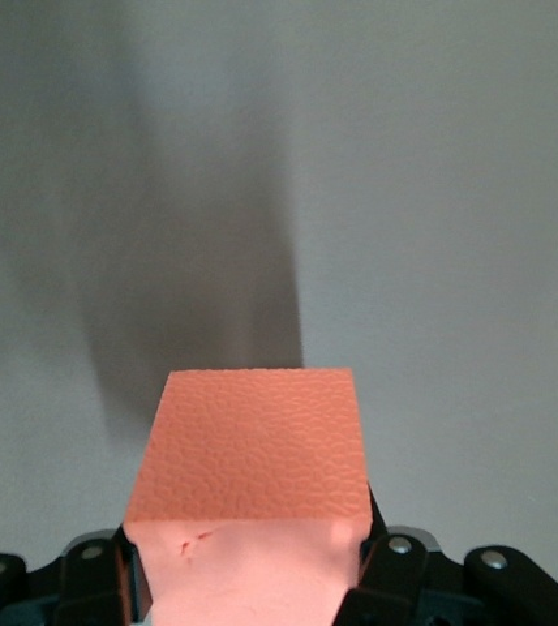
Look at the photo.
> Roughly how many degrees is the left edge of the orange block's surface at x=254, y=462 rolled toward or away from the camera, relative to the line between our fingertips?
1 degree toward the camera
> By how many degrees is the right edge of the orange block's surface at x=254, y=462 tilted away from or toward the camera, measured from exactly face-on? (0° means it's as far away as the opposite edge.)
2 degrees toward the camera
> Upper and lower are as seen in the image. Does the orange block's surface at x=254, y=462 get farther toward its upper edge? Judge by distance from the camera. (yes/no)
yes
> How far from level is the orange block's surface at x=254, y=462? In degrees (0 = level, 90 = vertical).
83 degrees
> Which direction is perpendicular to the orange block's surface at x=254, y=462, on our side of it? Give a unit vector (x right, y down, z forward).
[0.00, -0.88, -0.48]
